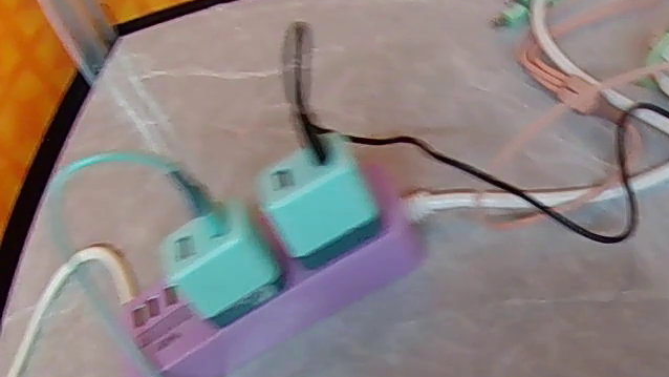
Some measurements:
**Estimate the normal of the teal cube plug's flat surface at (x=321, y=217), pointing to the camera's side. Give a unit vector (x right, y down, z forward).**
[0.25, 0.64, -0.73]

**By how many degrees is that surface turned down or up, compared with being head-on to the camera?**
43 degrees down

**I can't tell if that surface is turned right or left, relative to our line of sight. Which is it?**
right

